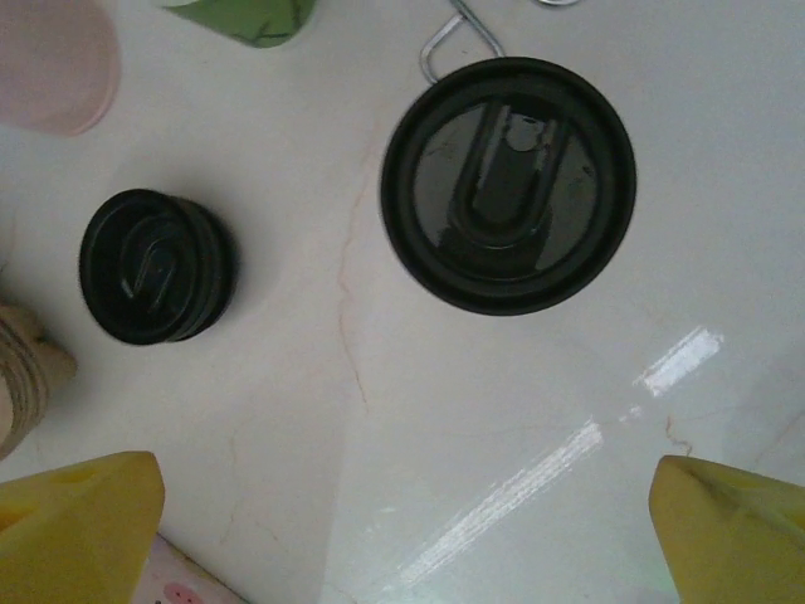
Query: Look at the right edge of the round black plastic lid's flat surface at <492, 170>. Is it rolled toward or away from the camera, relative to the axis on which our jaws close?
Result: toward
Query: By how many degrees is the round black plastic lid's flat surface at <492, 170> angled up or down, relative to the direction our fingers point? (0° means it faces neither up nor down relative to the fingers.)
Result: up by 10 degrees
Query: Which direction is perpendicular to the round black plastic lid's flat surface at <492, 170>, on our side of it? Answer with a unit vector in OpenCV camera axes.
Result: (-0.17, 0.29, -0.94)
